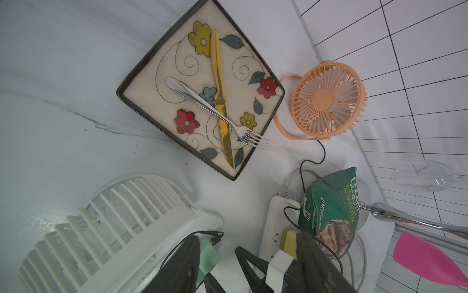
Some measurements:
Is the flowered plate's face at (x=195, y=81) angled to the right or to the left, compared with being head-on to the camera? right
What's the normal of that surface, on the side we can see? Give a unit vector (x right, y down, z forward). [0.48, 0.01, -0.88]
